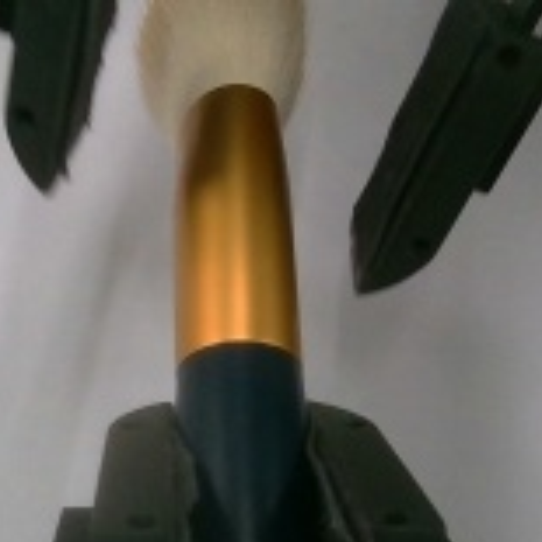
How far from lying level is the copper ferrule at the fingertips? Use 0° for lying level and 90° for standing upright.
1°.
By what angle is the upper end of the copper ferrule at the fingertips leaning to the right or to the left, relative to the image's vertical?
2° to the left.
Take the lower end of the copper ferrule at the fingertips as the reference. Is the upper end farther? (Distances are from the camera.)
Yes.
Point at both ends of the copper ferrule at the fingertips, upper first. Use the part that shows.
(226, 86) and (235, 357)
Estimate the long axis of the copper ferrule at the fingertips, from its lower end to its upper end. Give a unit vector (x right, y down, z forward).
x=-0.06, y=-0.84, z=0.54
